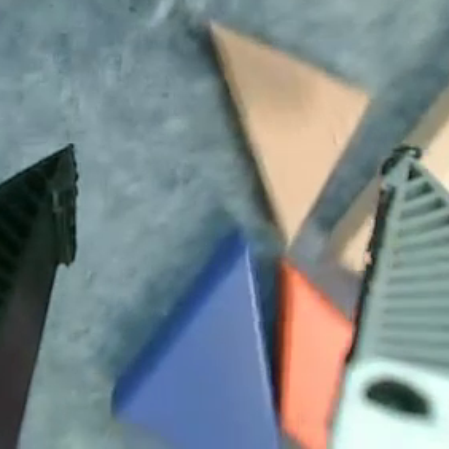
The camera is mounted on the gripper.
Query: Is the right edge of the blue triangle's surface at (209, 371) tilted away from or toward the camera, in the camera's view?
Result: Away
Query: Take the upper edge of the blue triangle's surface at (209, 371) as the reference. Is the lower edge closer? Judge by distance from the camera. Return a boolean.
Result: False
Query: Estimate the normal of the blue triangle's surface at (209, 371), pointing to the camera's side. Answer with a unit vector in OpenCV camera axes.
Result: x=0.18, y=0.35, z=-0.92
